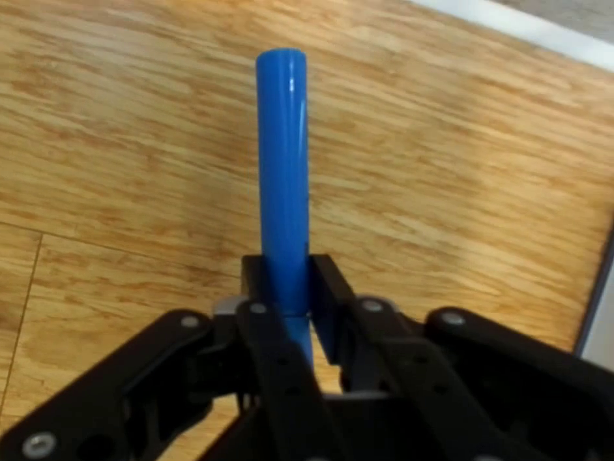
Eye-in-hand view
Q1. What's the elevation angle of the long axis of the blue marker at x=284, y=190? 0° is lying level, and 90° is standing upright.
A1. 1 degree

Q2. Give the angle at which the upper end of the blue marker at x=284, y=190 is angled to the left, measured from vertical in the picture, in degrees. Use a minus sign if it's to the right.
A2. 2

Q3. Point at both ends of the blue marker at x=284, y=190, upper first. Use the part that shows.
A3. x=280, y=48 and x=288, y=325

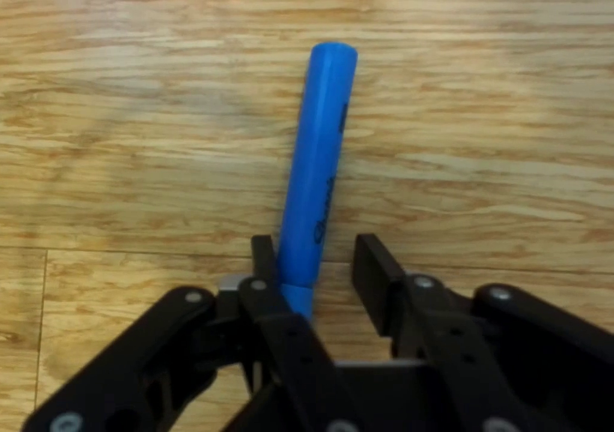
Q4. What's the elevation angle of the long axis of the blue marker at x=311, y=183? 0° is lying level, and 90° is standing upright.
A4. 1 degree

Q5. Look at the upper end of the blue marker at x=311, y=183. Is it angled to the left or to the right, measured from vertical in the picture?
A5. to the right

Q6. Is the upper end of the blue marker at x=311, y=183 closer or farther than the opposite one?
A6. farther

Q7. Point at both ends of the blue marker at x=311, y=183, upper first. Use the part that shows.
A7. x=333, y=42 and x=291, y=315

